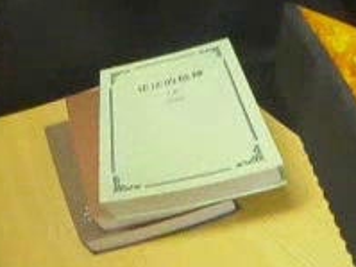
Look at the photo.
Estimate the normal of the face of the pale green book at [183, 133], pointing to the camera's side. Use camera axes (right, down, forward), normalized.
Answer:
(-0.34, -0.64, -0.69)
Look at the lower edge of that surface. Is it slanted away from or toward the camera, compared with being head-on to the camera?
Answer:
toward the camera
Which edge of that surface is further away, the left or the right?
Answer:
the left edge
